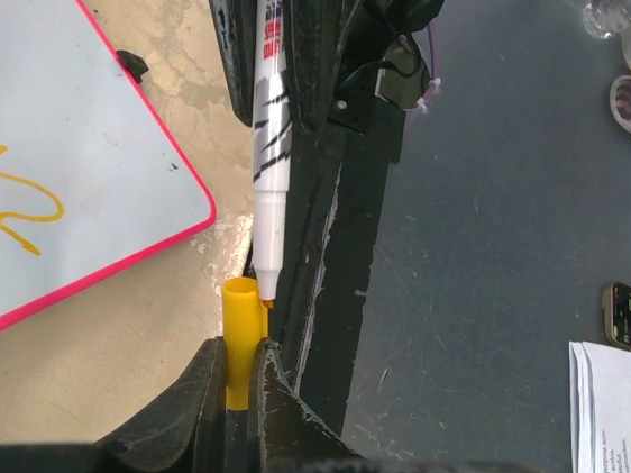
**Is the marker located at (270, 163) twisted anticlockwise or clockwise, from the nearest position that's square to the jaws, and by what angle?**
0°

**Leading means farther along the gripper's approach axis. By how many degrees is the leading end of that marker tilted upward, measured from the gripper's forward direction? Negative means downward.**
57

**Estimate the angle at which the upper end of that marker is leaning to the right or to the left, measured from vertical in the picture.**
Right by 1°

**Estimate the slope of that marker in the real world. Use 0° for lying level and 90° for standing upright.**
28°

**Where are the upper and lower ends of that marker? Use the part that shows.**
(272, 0) and (268, 307)

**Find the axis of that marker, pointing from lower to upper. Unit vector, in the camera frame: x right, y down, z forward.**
(0.03, -0.98, -0.18)

